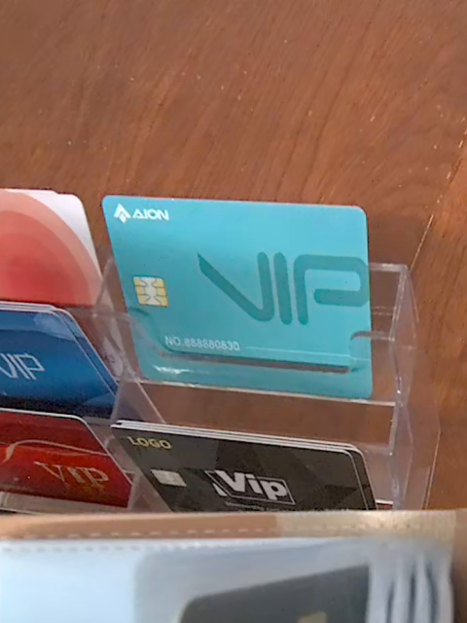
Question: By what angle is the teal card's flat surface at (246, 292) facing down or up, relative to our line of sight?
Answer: 16° down

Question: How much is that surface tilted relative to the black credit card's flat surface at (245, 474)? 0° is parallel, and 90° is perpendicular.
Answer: 27°

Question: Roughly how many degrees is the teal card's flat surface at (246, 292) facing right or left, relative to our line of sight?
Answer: 26° left

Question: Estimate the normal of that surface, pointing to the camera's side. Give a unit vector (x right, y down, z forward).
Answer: x=-0.44, y=0.27, z=-0.85

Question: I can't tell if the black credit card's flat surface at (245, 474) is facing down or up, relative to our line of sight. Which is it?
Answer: Down

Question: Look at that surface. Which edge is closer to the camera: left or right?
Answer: The right edge

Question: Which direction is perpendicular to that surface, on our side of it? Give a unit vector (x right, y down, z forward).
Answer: x=-0.34, y=0.68, z=-0.65

